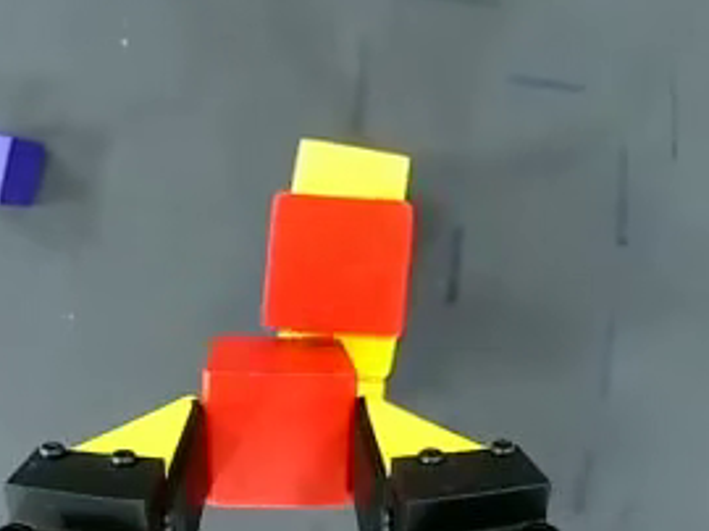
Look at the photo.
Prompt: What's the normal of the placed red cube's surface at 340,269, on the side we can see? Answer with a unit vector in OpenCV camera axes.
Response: x=0.06, y=0.06, z=-1.00

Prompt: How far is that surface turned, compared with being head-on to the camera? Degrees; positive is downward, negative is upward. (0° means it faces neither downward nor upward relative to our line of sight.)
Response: 4

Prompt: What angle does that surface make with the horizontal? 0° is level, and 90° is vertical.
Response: 0°

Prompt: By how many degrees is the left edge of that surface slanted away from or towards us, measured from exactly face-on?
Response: 2° towards

